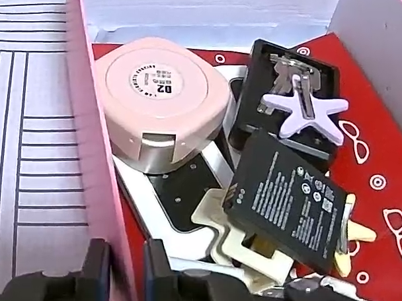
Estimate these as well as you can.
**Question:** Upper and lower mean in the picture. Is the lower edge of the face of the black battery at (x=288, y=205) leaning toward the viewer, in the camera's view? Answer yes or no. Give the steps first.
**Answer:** Normal (right, down, forward): [0.52, -0.40, -0.76]
Result: yes

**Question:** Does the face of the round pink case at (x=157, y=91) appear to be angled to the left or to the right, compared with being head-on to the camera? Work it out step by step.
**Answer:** Normal (right, down, forward): [0.18, -0.62, -0.77]
Result: to the right

